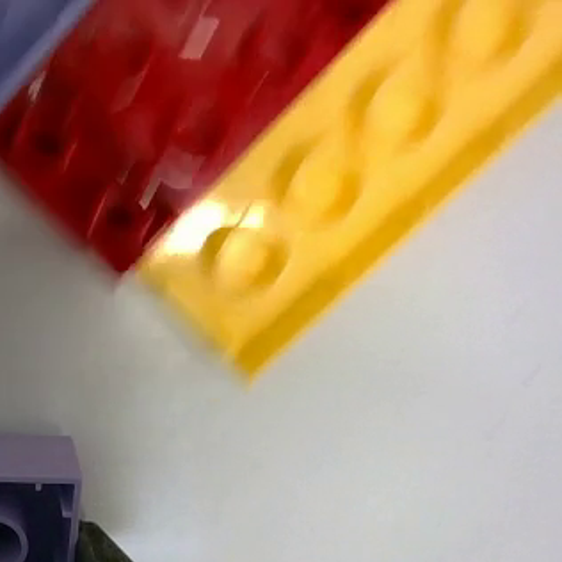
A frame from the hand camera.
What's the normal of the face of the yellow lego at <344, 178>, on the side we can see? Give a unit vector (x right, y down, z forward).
[0.35, 0.18, -0.92]

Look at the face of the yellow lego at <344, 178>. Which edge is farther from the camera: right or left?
The right edge.

